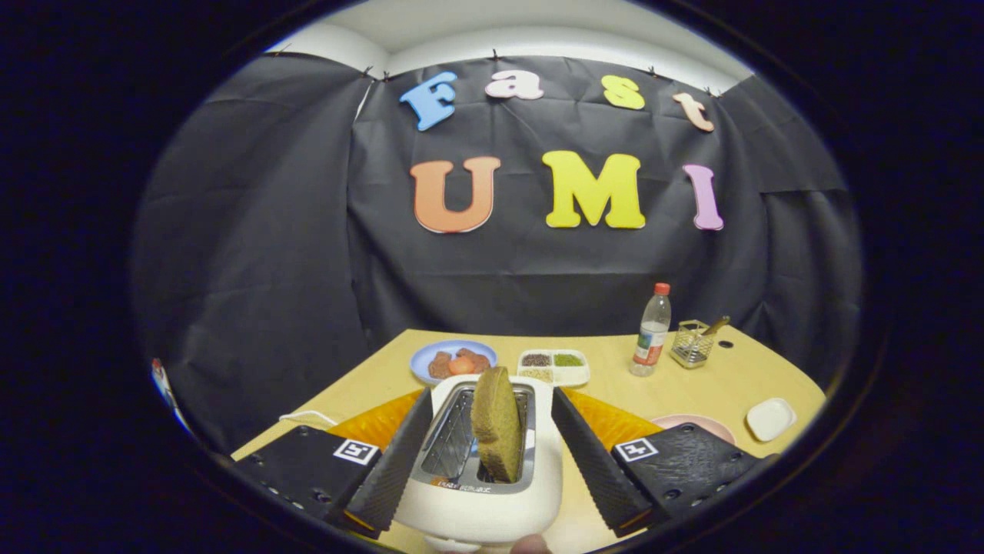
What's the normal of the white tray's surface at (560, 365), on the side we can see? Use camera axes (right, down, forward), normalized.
x=-0.03, y=-0.99, z=-0.15

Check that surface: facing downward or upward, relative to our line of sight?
up

